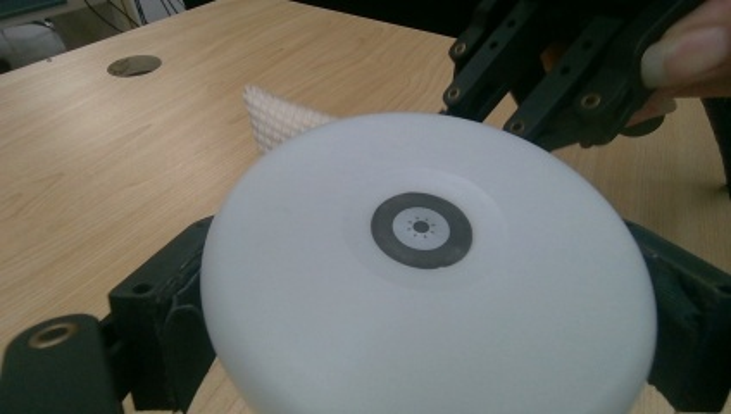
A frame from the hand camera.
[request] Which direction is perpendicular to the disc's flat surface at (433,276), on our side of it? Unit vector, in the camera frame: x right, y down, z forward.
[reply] x=0.01, y=-0.70, z=-0.71
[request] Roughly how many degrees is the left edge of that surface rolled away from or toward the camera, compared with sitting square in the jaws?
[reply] 0 degrees
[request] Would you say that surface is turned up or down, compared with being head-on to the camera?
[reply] Up
